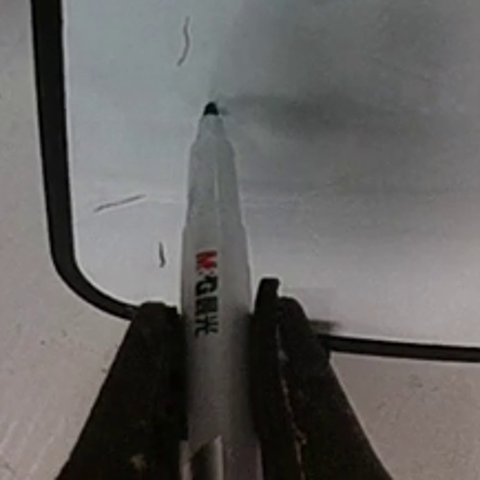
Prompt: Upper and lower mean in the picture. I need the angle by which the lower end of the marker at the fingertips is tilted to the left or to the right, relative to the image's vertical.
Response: 2° right.

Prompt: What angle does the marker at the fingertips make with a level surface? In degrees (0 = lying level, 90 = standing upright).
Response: 39°.

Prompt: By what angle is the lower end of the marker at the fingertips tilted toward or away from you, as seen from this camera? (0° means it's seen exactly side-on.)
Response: 51° toward.

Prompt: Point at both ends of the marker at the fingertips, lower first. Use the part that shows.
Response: 220,479 and 210,105

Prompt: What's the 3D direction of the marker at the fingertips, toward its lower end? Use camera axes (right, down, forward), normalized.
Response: [0.05, 0.62, -0.78]

